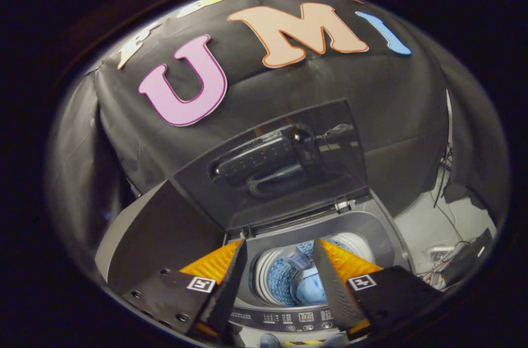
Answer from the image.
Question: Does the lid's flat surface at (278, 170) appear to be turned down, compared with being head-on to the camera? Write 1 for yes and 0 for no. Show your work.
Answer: Normal (right, down, forward): x=-0.10, y=0.50, z=-0.86
Result: 1

